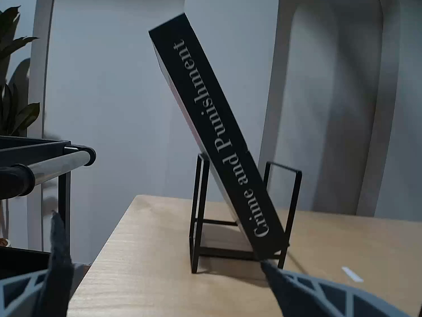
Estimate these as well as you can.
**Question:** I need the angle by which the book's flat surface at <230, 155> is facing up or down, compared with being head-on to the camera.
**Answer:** down by 6 degrees

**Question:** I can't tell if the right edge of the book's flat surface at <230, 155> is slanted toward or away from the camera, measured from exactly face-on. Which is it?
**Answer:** away

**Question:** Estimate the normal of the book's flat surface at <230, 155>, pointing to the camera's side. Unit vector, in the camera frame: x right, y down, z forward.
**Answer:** x=0.13, y=0.11, z=-0.99

